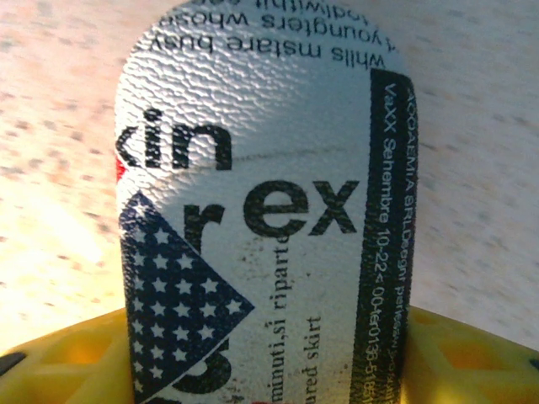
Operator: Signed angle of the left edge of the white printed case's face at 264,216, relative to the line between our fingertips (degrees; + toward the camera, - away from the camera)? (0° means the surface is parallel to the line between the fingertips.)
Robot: 9
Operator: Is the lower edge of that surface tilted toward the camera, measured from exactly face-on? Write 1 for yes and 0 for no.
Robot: 0
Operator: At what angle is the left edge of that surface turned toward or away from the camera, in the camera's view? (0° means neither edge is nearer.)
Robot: toward the camera by 7°
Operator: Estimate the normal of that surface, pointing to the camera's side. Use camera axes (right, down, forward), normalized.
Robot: (0.14, 0.12, -0.98)
